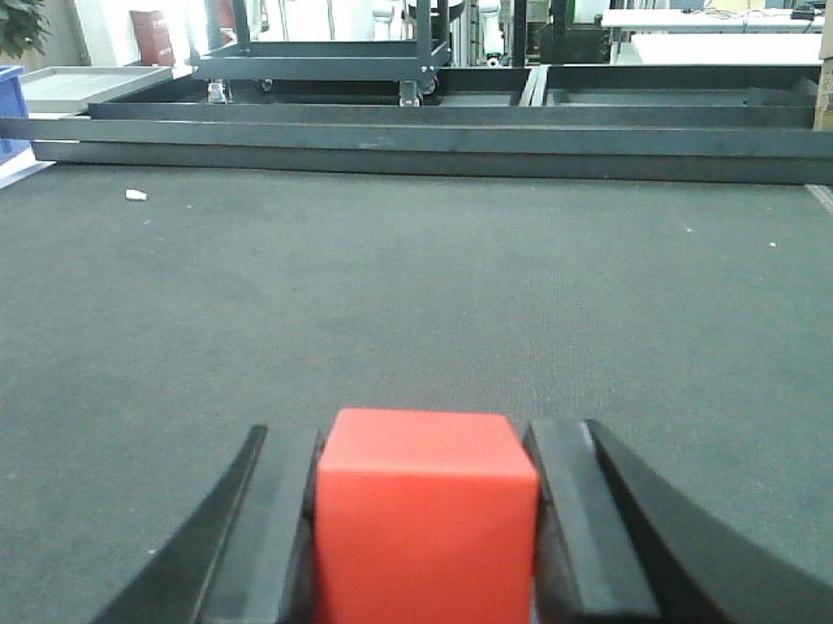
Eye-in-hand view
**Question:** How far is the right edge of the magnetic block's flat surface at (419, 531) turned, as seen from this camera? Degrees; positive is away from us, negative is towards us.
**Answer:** 0

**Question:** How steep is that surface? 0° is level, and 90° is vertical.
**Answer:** 70 degrees

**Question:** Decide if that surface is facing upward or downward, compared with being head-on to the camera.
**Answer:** down

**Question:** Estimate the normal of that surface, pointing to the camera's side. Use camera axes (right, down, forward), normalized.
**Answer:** x=0.00, y=0.21, z=-0.98

